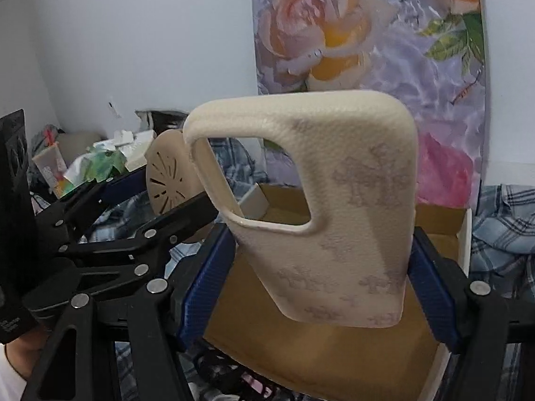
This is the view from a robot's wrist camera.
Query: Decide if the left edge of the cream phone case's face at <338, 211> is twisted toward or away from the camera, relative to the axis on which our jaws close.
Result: Away
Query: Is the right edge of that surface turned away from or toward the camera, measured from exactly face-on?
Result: Toward
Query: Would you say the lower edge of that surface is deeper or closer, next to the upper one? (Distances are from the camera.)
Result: Deeper
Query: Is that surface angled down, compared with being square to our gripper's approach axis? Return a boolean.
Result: True
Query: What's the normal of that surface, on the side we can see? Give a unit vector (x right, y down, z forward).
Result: x=-0.32, y=0.67, z=-0.67
